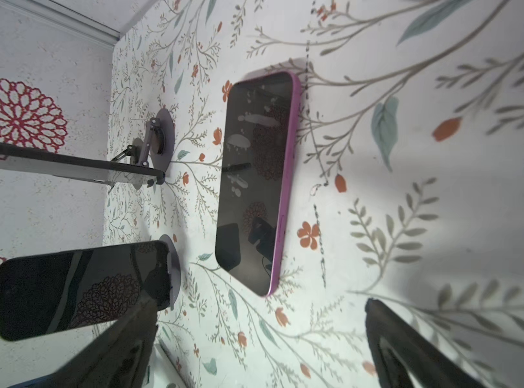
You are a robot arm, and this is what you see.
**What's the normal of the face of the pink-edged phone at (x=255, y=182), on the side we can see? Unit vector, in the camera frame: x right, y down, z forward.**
[-0.71, 0.03, -0.70]

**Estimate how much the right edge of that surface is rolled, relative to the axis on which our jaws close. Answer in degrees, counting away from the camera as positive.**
-46

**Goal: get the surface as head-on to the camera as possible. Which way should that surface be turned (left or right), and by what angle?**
turn it 47° right

